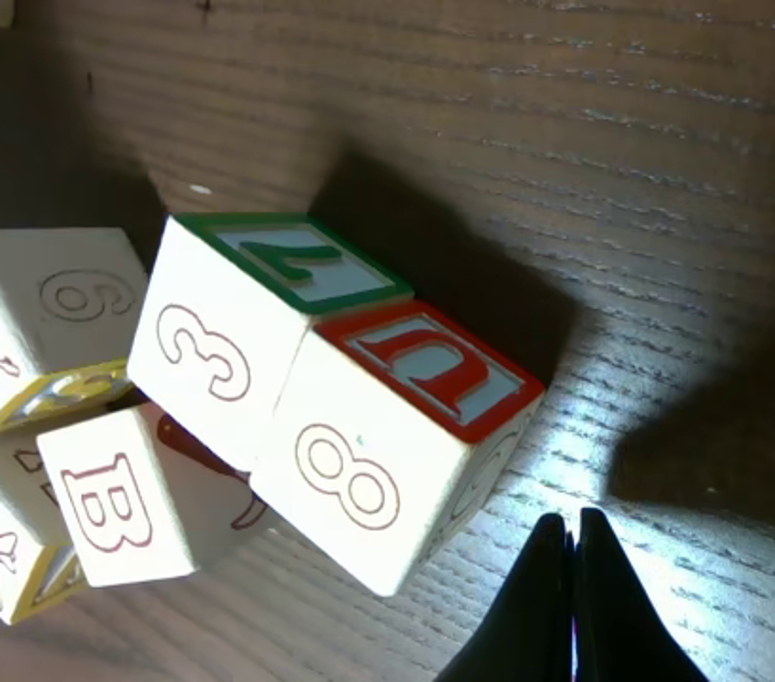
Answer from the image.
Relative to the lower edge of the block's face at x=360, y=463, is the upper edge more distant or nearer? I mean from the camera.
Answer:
nearer
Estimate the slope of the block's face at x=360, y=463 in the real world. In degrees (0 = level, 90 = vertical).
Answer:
2 degrees
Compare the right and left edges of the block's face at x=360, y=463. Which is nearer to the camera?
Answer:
right
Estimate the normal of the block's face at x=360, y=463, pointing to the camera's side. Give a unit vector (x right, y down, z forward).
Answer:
(-0.57, 0.17, -0.81)
